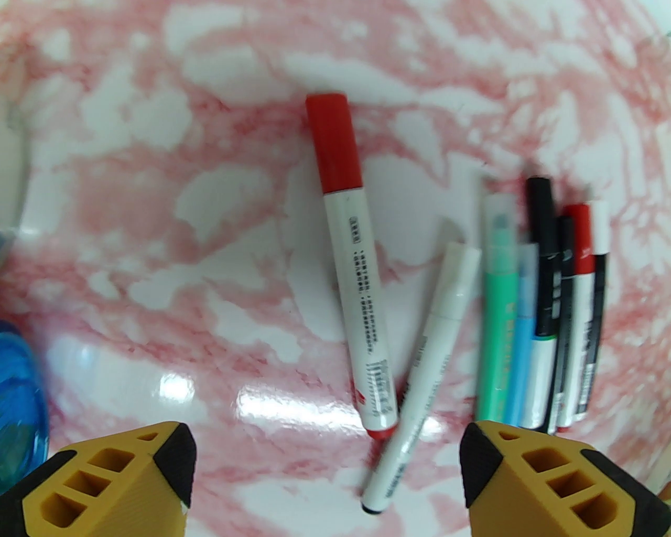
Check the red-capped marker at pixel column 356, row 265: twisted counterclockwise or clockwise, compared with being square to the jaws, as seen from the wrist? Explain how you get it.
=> Ends: upper column 325, row 92; lower column 380, row 439
Axis, lower to upper (right, down, forward): x=-0.17, y=-0.97, z=-0.16
Fingers: x=-0.07, y=-0.45, z=0.89
Result: CCW
